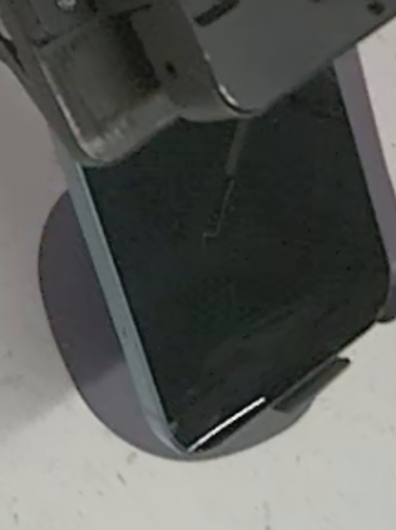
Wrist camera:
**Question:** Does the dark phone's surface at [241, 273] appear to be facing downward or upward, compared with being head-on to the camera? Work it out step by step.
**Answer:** Normal (right, down, forward): (0.60, 0.26, -0.76)
Result: downward

